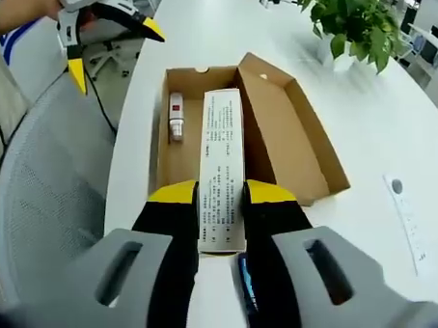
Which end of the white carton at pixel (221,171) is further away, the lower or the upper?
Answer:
upper
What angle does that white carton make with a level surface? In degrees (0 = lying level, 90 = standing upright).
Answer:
8 degrees
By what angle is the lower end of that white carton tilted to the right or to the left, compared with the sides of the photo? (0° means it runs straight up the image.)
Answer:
1 degree left
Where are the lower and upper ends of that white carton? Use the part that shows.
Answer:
(219,252) and (223,88)
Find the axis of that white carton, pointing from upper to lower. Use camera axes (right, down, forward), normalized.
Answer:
x=-0.02, y=0.94, z=-0.34
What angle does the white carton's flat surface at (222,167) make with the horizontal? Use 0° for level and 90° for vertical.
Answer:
11 degrees
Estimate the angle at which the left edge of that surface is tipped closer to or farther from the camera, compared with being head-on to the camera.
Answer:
3 degrees farther
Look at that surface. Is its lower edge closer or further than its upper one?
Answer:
closer
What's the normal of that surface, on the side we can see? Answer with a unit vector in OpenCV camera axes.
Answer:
x=-0.06, y=-0.33, z=-0.94
